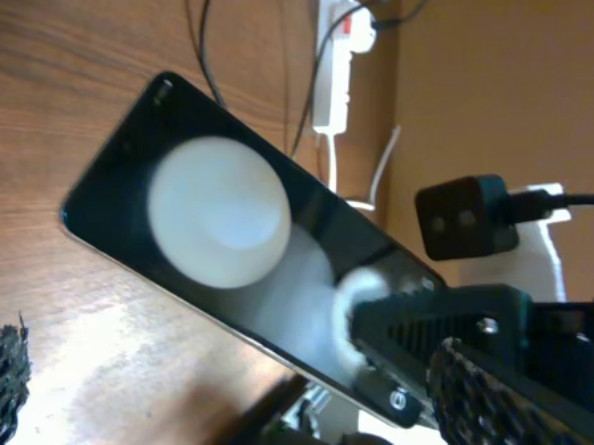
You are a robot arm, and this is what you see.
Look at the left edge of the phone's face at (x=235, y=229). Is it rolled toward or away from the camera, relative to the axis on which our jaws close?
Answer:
Toward.
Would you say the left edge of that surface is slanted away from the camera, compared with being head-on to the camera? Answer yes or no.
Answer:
No.
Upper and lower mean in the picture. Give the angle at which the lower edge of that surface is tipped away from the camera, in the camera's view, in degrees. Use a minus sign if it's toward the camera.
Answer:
-10
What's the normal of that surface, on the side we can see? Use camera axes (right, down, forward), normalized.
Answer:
(0.55, -0.18, -0.81)
